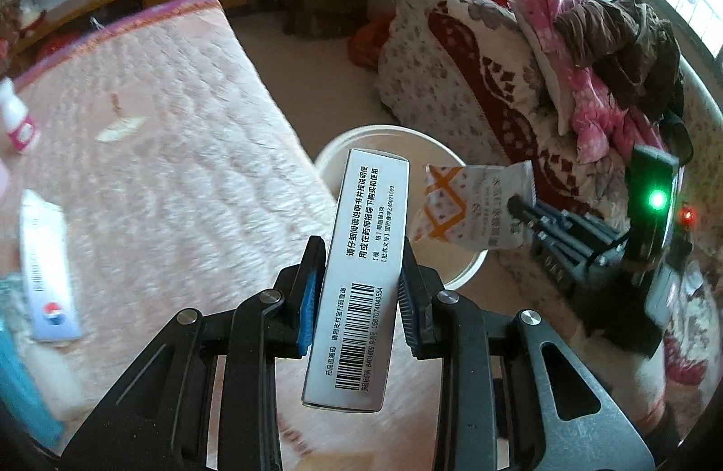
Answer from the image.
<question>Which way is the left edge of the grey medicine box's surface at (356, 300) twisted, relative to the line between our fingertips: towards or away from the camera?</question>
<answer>Towards the camera.</answer>
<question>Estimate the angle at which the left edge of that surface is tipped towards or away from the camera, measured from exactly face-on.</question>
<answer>9 deg towards the camera.</answer>
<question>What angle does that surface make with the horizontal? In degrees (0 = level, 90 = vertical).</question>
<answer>5 deg.</answer>
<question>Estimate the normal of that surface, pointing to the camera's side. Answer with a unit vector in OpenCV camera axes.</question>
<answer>x=0.17, y=-0.35, z=-0.92</answer>
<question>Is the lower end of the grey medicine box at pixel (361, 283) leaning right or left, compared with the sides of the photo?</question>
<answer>Left.</answer>
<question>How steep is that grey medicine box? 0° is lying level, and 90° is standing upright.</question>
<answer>4 deg.</answer>
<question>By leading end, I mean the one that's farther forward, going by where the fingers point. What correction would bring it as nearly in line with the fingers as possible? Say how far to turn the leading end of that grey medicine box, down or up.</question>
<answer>Turn it 41 deg down.</answer>
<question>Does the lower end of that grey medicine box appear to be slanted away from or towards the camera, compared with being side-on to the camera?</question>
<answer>Towards the camera.</answer>
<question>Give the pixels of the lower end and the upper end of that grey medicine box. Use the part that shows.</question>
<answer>(340, 412) and (379, 151)</answer>
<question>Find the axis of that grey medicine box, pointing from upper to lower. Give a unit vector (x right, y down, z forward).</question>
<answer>x=-0.14, y=0.92, z=-0.37</answer>
